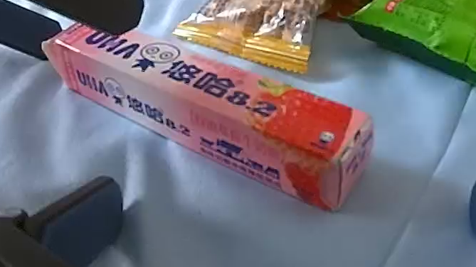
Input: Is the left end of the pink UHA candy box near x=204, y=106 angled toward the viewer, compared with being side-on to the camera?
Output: No.
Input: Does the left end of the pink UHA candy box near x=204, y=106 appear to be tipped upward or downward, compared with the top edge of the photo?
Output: Up.
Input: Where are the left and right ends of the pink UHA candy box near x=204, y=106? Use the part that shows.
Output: x=46, y=38 and x=364, y=170
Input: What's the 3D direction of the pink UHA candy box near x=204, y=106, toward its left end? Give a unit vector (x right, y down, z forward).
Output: (-0.81, -0.34, 0.48)
